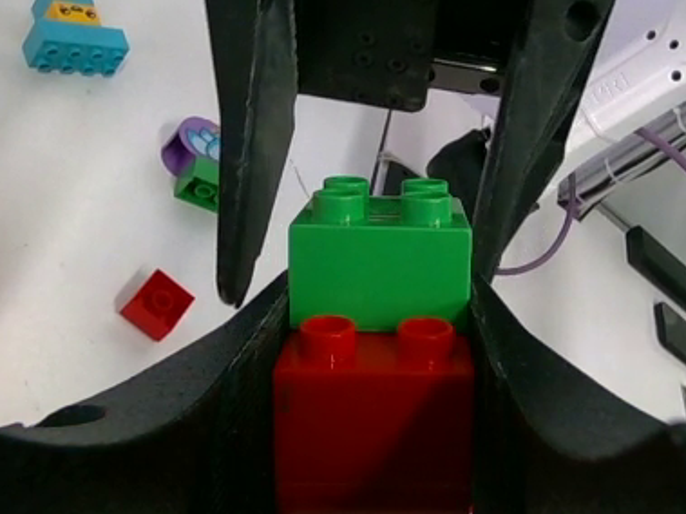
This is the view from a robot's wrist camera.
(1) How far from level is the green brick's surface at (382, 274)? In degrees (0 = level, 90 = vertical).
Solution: 58 degrees
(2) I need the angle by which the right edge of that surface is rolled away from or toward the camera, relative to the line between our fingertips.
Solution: 1 degree away
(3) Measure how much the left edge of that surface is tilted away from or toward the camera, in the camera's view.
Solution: 2 degrees away
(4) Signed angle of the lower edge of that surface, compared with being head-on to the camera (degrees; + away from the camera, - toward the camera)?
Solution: 10
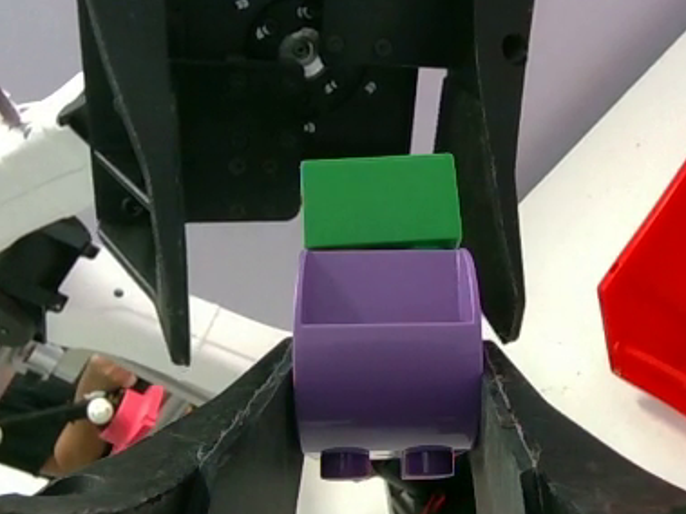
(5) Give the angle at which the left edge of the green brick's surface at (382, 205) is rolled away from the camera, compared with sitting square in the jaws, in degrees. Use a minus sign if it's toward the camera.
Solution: -5
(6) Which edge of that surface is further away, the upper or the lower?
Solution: upper
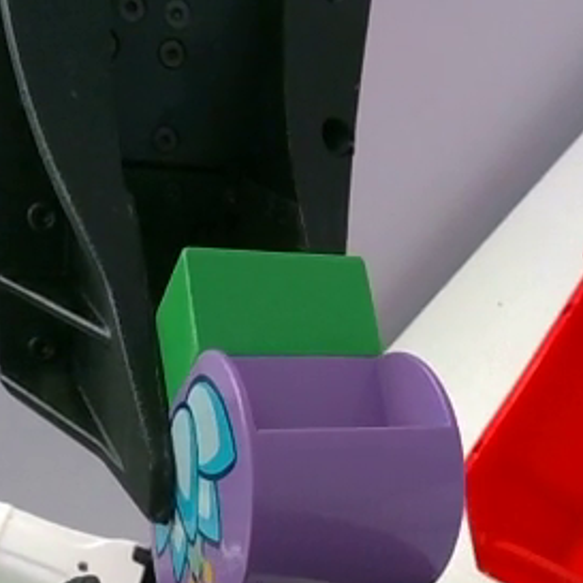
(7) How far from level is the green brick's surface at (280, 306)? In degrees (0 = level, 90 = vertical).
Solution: 75 degrees
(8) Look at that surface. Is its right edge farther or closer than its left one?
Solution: farther
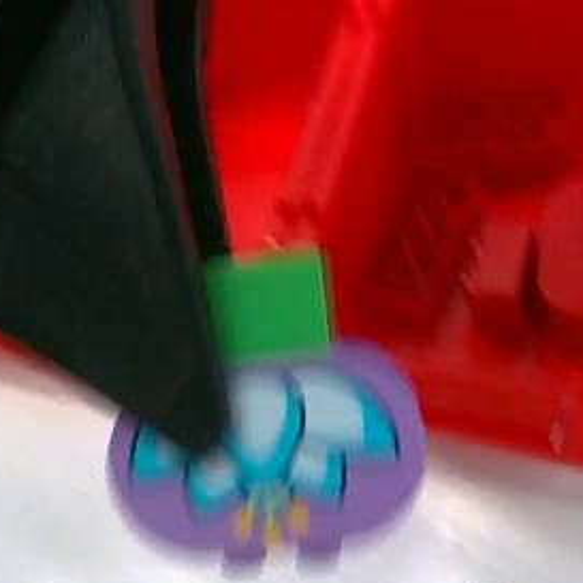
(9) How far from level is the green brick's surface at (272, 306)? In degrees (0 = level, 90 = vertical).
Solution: 32 degrees
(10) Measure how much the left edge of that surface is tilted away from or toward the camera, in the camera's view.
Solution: 3 degrees away
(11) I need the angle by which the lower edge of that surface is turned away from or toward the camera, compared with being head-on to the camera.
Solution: 2 degrees away
